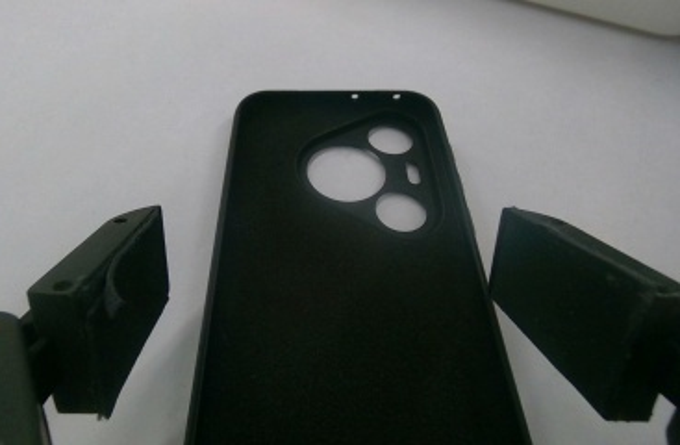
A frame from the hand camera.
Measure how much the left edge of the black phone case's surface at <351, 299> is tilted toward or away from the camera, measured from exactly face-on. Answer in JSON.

{"direction": "toward", "degrees": 7}

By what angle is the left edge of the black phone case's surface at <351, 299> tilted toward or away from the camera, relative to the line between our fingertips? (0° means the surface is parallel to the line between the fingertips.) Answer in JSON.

{"direction": "away", "degrees": 1}

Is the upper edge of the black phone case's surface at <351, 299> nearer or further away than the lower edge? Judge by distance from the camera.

further away

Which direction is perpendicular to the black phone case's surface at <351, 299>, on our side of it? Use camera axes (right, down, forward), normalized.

(0.09, -0.58, -0.81)

